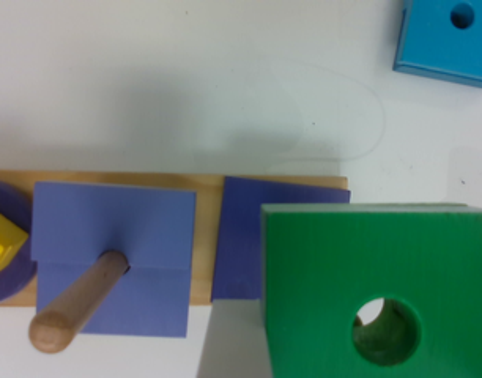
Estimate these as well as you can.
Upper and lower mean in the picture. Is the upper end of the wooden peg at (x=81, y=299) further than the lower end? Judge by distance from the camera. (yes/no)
yes
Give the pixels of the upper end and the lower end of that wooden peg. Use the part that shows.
(x=122, y=254) and (x=36, y=348)
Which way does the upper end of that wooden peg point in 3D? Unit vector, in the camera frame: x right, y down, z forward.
(-0.03, -0.10, 0.99)
